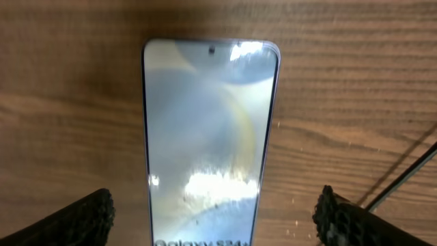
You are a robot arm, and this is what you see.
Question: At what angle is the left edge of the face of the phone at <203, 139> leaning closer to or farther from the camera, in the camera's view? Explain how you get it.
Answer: Normal (right, down, forward): (0.06, 0.35, -0.94)
Result: 0 degrees.

